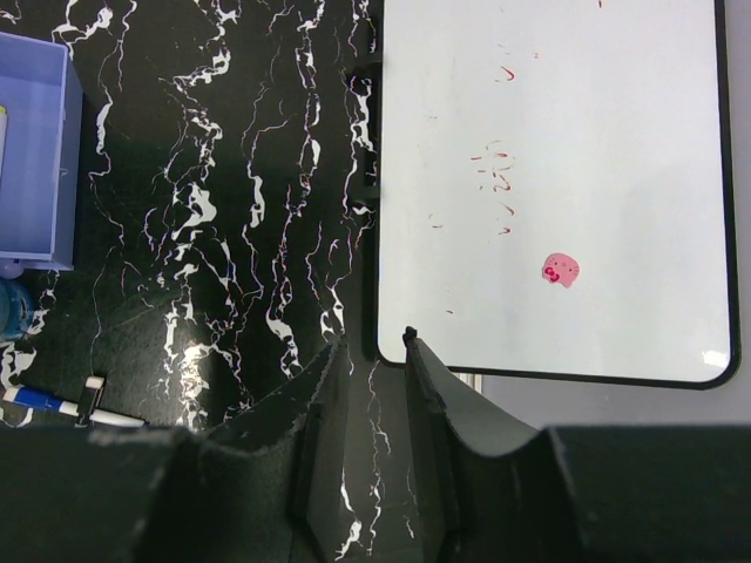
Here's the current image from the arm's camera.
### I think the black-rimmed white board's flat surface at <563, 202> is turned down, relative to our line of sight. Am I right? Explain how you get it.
Normal (right, down, forward): [-0.56, -0.09, -0.82]
Result: Nope

